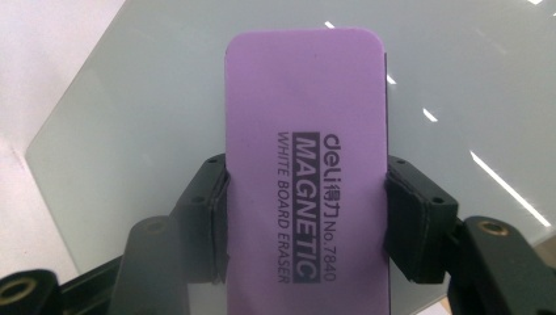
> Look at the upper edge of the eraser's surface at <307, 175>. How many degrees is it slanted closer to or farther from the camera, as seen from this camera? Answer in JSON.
{"direction": "closer", "degrees": 4}
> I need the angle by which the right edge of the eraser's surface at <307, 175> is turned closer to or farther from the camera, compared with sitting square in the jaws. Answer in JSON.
{"direction": "closer", "degrees": 5}
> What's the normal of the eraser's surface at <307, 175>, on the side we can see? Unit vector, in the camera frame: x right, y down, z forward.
(-0.08, 0.00, -1.00)
